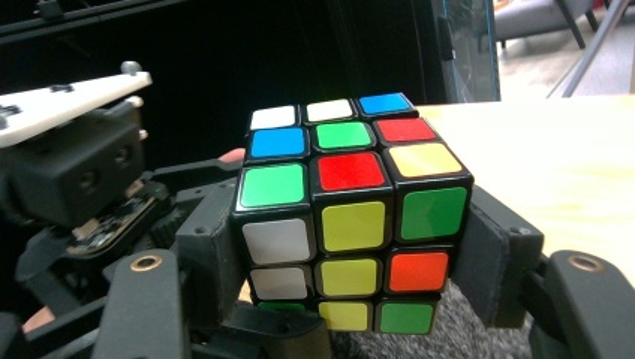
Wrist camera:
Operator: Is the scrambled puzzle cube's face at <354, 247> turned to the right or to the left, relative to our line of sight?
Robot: Right.
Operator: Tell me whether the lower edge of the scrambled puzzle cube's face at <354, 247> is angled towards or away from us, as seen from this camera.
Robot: Away.
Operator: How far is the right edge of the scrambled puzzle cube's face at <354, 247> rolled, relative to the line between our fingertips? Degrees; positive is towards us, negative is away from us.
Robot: -5
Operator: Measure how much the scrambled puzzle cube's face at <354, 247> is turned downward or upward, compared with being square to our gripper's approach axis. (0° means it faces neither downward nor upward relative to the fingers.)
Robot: 12° down.
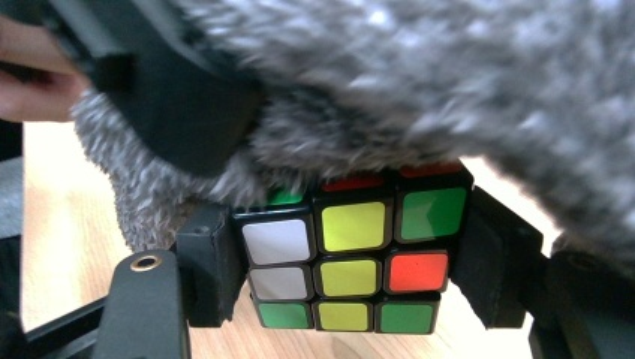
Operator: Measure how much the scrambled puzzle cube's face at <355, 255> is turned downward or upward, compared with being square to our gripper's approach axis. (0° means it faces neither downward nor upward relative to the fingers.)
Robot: 7° down.
